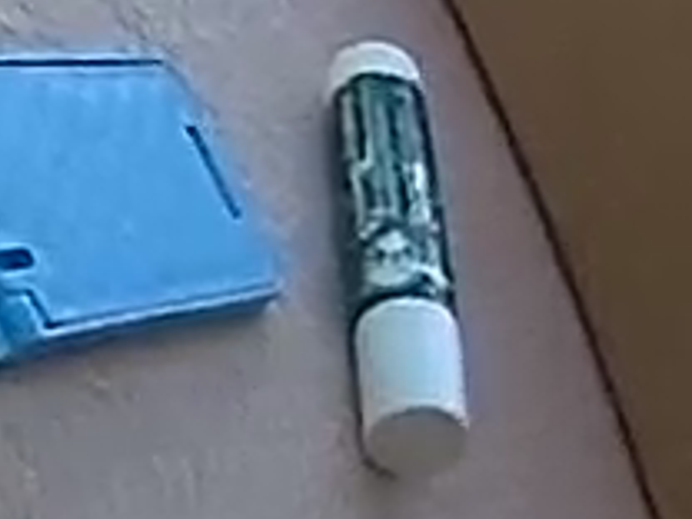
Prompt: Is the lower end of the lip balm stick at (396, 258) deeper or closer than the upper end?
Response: Closer

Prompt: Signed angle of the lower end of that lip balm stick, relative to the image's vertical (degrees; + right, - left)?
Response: 6

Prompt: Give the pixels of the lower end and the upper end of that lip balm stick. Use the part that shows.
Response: (413, 474) and (368, 44)

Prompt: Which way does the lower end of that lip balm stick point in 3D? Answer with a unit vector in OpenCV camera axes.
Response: x=0.05, y=0.75, z=-0.66

